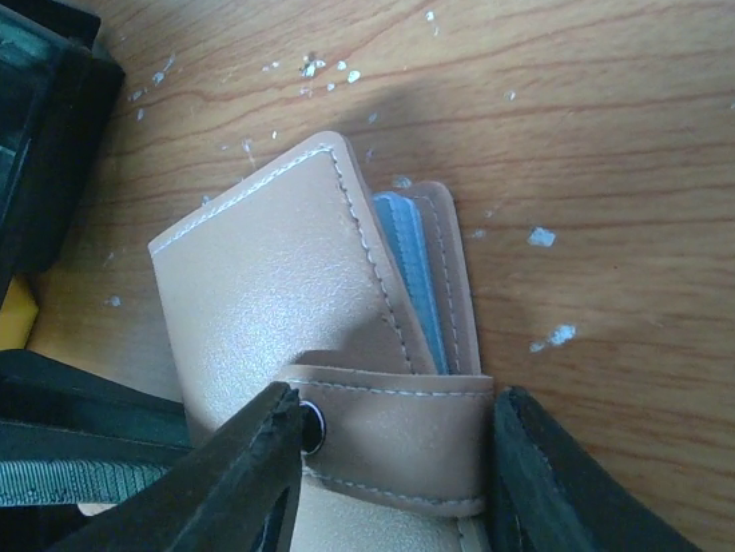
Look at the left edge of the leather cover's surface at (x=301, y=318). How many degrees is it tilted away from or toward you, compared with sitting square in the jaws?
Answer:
Away by 31 degrees
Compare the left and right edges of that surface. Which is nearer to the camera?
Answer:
Right
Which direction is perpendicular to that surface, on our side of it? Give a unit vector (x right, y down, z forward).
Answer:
(-0.58, 0.05, -0.81)
